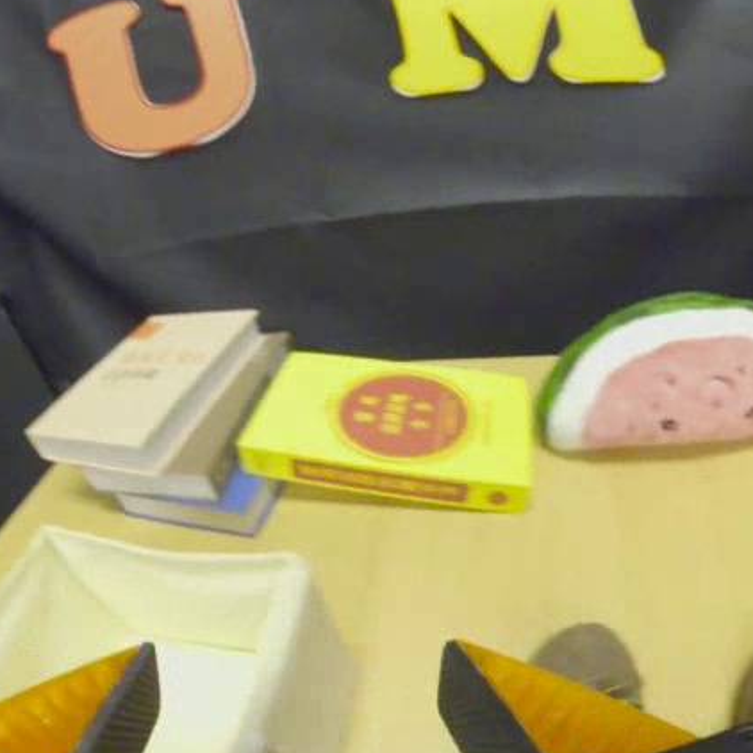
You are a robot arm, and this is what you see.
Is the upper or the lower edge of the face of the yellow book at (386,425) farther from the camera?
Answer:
Upper
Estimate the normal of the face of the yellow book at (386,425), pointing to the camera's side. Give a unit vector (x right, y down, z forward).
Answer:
(0.00, -0.80, -0.60)
